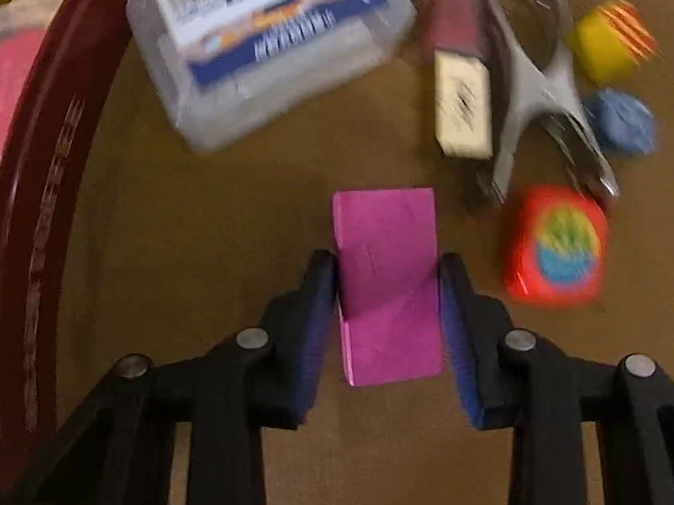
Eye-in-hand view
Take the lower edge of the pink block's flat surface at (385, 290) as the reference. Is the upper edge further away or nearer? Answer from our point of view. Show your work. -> Normal (right, down, forward): x=0.04, y=0.09, z=-1.00
Result: nearer
